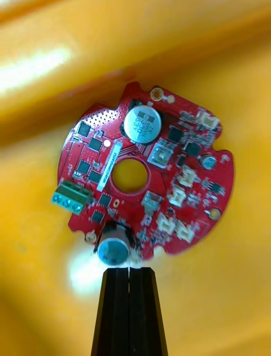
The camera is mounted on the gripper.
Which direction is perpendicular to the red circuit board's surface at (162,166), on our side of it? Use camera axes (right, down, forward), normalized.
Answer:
x=-0.03, y=0.33, z=-0.94
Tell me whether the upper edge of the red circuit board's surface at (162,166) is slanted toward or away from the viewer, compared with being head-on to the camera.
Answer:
Toward the viewer.
